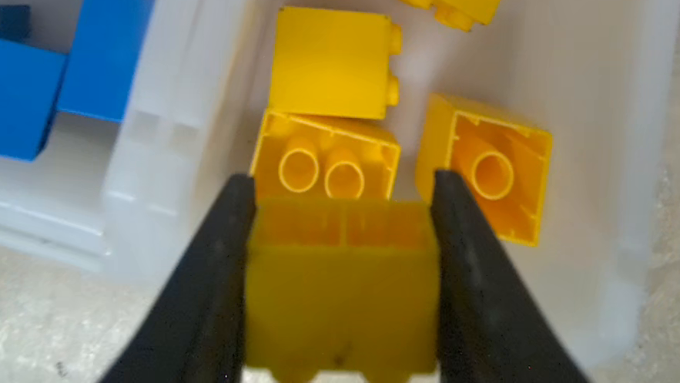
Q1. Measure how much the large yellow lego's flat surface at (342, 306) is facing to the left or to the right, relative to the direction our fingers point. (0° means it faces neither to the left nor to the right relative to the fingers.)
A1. 2° left

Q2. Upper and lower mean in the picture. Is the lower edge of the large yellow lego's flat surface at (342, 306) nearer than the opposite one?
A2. no

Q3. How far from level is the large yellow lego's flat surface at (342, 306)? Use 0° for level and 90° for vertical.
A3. 4°

